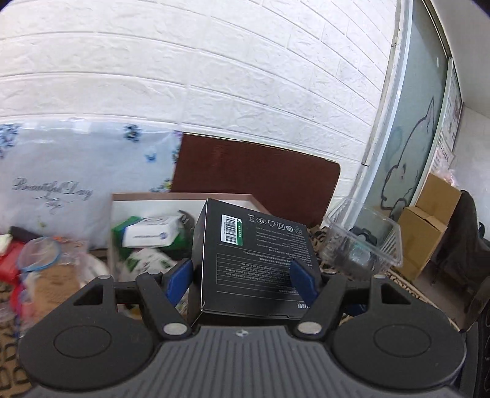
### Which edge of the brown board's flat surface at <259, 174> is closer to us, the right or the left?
the left edge

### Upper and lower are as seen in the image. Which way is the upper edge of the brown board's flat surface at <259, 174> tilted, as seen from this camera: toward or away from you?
toward

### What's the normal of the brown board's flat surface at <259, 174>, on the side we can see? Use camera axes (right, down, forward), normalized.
(0.48, 0.42, -0.78)

